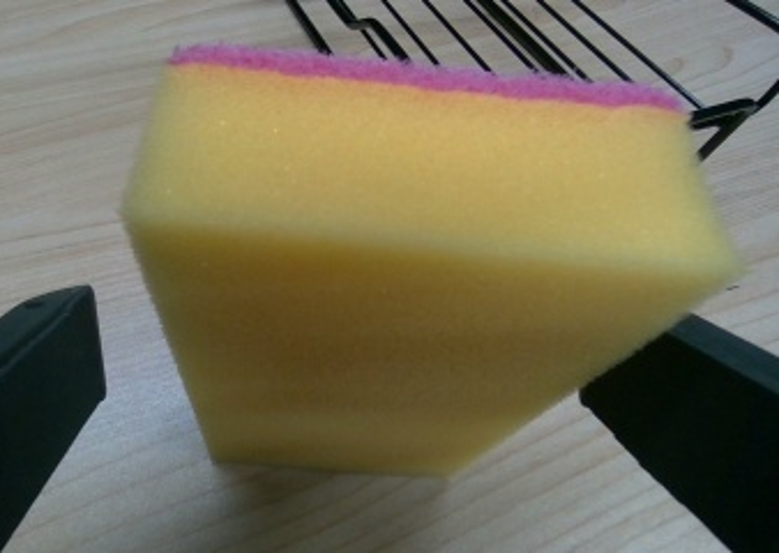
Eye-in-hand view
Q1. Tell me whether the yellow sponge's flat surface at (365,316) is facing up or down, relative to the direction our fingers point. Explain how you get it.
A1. Normal (right, down, forward): (0.06, 0.83, -0.56)
Fingers: (-0.18, -0.30, 0.94)
Result: down

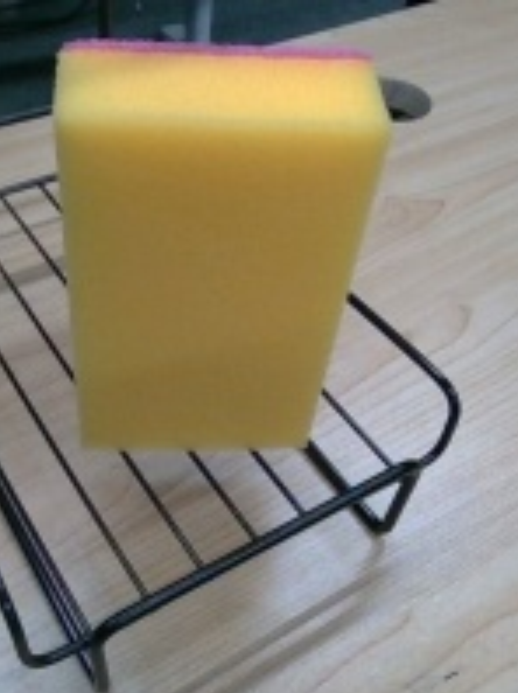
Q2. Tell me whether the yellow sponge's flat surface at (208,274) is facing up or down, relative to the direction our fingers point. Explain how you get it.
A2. Normal (right, down, forward): (0.12, 0.71, -0.70)
Fingers: (-0.12, -0.21, 0.97)
Result: down

